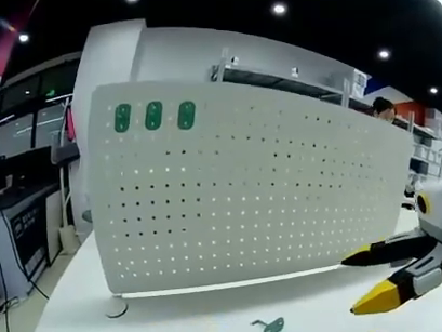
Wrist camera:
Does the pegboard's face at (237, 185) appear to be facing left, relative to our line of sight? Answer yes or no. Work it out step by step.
Normal (right, down, forward): x=0.17, y=0.11, z=-0.98
Result: No

